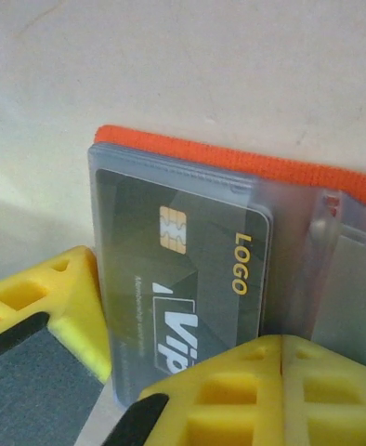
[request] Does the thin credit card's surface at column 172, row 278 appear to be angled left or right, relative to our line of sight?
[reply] Left
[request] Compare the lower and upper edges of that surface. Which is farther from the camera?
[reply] Lower
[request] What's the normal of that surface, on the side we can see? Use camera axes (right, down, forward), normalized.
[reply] [-0.61, 0.25, -0.75]
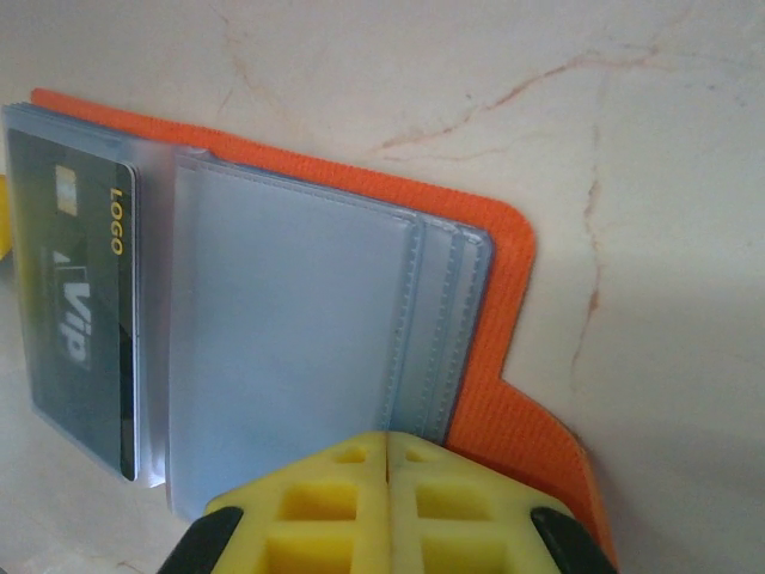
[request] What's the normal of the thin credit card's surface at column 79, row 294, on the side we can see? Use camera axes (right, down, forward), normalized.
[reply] [-0.51, 0.19, -0.84]
